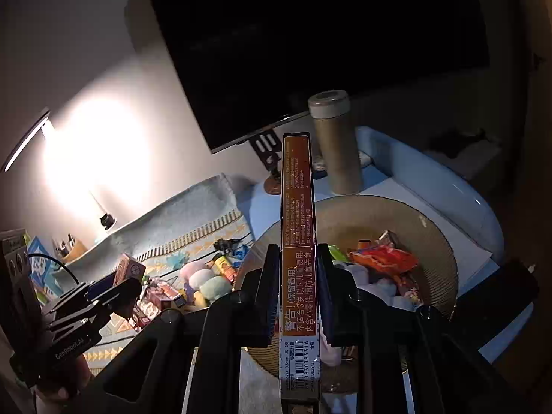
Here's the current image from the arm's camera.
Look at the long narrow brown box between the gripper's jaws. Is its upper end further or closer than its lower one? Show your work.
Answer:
Ends: upper (297, 132); lower (300, 413)
Axis, lower to upper (right, down, forward): (0.04, -0.88, 0.47)
Result: Further.
